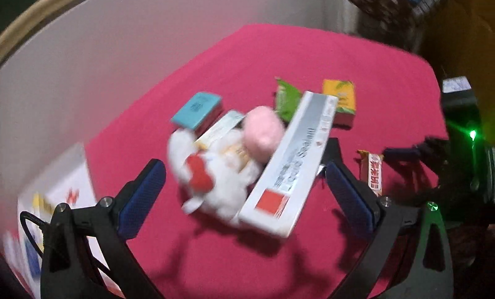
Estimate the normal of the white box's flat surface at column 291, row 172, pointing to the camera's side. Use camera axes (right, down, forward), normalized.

(-0.13, -0.59, -0.80)

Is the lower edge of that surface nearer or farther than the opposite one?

nearer

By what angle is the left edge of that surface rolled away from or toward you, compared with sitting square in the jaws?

away from me by 8 degrees

